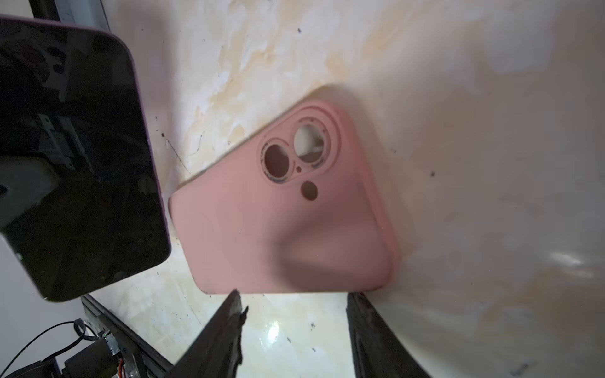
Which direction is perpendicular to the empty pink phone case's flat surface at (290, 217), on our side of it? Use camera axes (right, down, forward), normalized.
x=-0.51, y=0.26, z=-0.82
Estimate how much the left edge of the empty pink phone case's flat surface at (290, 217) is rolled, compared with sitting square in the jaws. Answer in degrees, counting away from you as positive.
33
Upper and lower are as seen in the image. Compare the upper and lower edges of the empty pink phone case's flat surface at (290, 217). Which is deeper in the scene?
The lower edge.
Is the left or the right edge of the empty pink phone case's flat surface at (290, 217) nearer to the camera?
The right edge.
